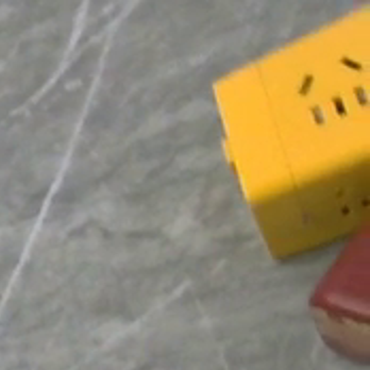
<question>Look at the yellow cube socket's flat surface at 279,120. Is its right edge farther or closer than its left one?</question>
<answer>Closer</answer>
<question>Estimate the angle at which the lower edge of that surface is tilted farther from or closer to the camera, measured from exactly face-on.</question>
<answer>Closer by 32 degrees</answer>
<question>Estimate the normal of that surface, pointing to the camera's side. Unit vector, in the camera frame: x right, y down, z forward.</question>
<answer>[-0.27, -0.47, -0.84]</answer>
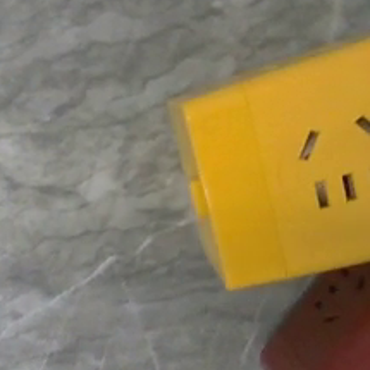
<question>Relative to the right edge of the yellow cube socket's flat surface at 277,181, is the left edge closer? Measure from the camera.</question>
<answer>Yes</answer>
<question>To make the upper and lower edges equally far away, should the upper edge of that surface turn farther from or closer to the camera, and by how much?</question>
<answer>Turn it farther from the camera by 8 degrees</answer>
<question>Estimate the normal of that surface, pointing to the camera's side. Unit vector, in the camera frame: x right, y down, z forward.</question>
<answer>[0.08, 0.13, -0.99]</answer>
